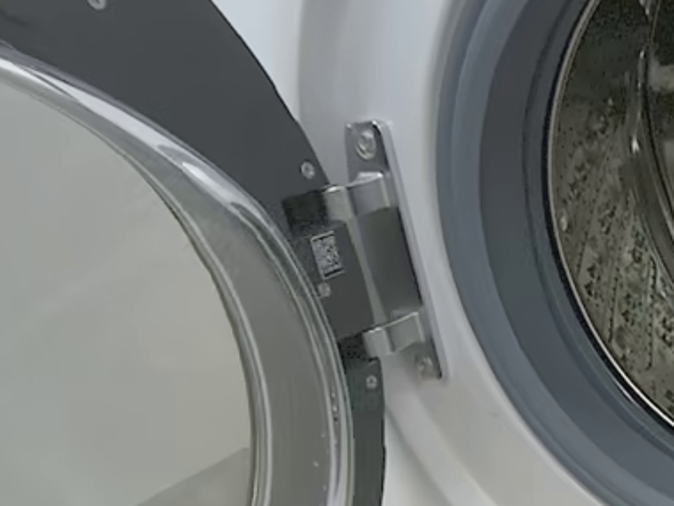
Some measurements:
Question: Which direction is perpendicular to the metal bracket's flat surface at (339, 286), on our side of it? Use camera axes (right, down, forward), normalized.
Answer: x=0.59, y=-0.01, z=-0.81

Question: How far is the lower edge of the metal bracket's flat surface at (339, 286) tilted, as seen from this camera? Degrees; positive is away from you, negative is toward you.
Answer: 1

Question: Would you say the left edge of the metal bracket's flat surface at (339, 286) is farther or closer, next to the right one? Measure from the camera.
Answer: Closer

